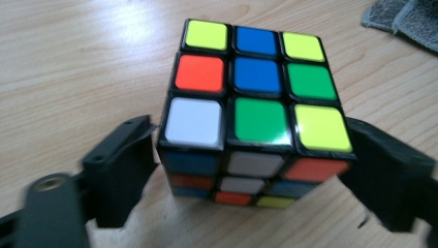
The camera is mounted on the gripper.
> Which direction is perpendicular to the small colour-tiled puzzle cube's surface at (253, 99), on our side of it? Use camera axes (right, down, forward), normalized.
[0.08, -0.51, -0.86]
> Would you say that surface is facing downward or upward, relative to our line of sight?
Up
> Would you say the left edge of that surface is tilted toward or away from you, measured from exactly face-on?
Toward
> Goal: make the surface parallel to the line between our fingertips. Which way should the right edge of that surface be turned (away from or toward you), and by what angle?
Turn it 4 degrees toward me
